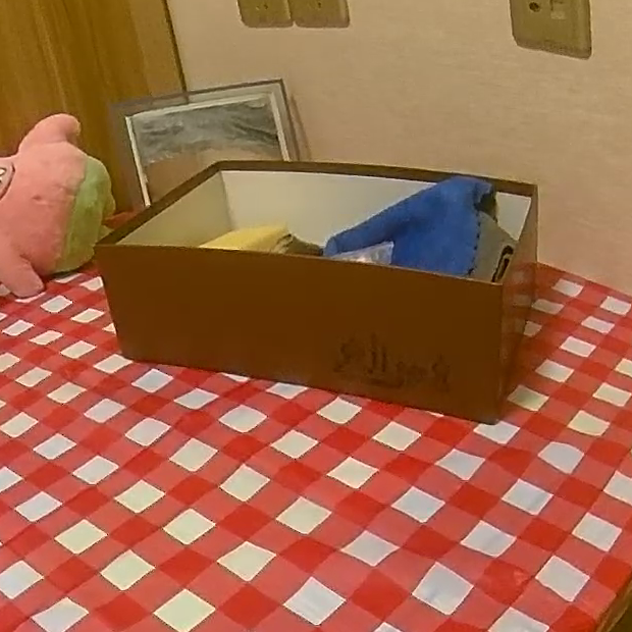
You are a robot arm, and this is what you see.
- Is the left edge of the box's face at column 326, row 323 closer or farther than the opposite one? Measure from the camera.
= Farther.
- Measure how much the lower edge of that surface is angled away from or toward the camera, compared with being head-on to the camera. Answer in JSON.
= {"direction": "away", "degrees": 30}
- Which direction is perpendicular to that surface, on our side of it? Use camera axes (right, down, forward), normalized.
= (-0.36, 0.46, -0.81)
